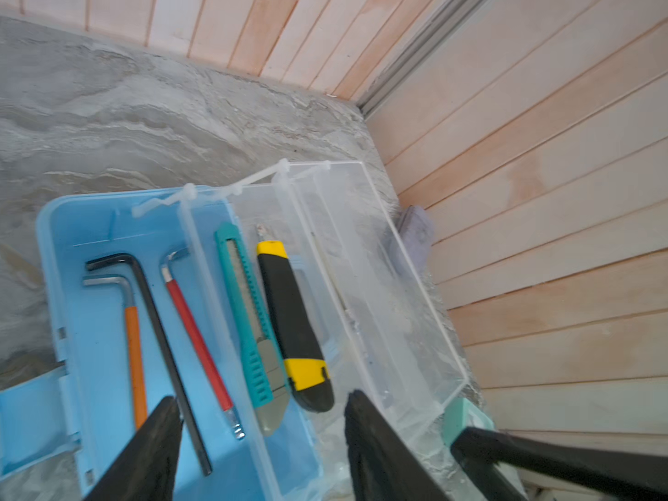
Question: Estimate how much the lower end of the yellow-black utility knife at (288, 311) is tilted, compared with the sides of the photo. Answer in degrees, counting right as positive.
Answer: 17

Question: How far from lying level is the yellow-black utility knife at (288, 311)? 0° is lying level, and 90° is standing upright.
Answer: 3 deg

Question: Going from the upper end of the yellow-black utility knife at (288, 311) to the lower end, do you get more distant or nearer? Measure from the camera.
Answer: nearer

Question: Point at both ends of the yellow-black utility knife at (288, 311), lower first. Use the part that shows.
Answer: (320, 413) and (261, 223)

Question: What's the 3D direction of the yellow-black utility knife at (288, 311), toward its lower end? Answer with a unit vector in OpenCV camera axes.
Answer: (0.36, 0.90, -0.25)

